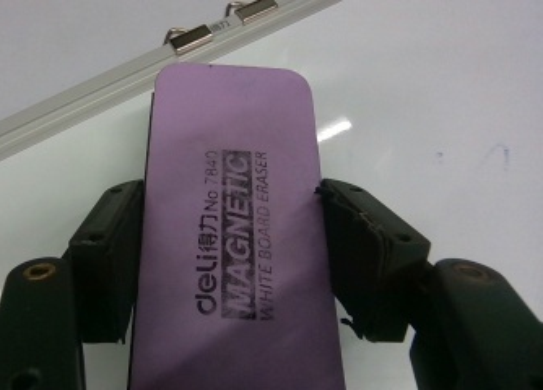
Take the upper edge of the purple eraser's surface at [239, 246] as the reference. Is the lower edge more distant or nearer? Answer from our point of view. nearer
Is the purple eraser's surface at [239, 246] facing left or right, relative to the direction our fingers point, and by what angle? 4° right
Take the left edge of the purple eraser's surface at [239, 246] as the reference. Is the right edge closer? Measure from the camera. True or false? false
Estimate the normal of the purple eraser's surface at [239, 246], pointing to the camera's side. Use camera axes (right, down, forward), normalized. (0.24, -0.38, -0.89)
